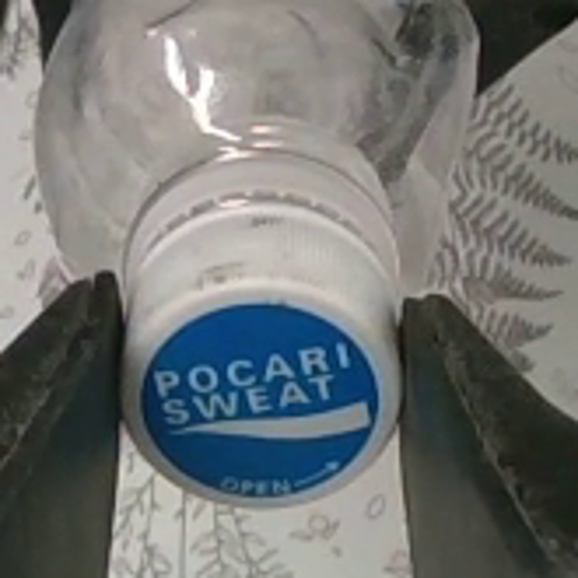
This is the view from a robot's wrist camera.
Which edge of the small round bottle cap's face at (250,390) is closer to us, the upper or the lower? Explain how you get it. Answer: Normal (right, down, forward): x=0.05, y=0.50, z=-0.86
Result: Upper
